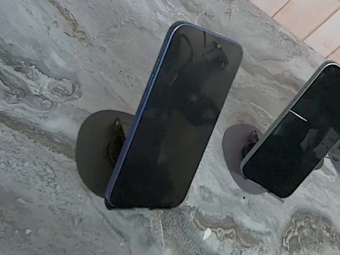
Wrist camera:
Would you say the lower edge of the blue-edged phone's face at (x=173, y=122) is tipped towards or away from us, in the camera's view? Away
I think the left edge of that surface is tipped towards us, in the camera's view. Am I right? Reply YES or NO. YES
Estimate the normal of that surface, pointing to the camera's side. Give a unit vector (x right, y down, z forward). (0.40, 0.43, -0.81)
